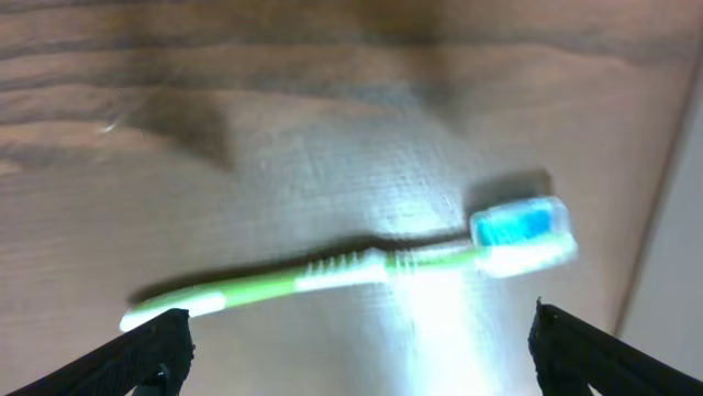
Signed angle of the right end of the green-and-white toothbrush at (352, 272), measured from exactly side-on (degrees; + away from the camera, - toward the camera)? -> -6
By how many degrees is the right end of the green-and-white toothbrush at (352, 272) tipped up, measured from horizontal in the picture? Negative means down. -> 9
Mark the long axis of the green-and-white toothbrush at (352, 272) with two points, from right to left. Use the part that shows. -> (574, 235) and (119, 309)
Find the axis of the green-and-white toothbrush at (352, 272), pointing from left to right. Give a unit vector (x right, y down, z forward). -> [0.98, -0.17, -0.04]
